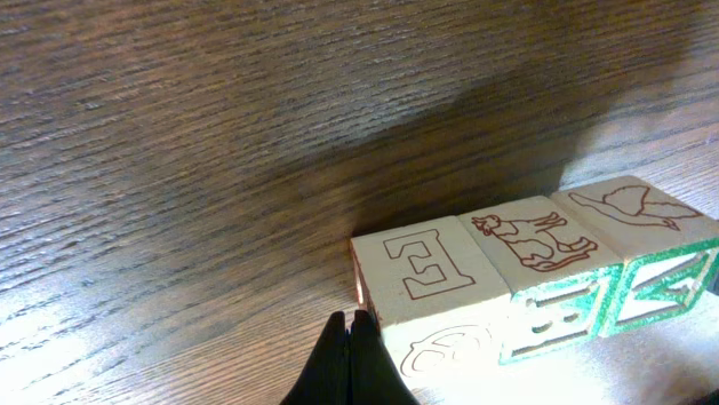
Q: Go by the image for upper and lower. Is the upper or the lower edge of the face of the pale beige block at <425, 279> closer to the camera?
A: the lower edge
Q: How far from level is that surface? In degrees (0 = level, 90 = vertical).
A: 87°
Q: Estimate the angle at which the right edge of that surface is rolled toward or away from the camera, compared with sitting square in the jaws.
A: 6° toward the camera
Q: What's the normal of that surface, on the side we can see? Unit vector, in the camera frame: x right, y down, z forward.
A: [-0.09, -0.82, -0.57]
